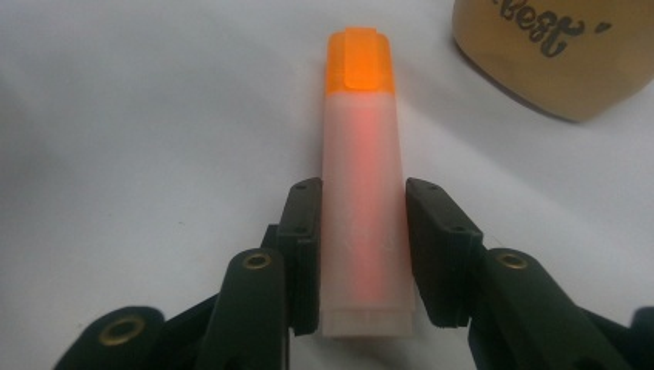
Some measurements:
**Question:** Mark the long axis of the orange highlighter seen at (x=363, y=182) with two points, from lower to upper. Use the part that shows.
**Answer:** (x=369, y=337) and (x=357, y=27)

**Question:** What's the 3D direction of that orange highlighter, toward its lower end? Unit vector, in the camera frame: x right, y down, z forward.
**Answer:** (-0.02, 0.89, -0.46)

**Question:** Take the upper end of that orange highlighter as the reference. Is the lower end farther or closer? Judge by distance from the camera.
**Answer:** Closer

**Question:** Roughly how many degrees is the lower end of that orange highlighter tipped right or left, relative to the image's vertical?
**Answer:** Right by 2 degrees

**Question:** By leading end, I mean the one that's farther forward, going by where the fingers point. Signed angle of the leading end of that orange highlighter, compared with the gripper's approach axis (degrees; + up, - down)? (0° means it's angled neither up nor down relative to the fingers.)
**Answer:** 44

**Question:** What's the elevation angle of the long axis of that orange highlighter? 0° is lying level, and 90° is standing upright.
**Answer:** 2 degrees

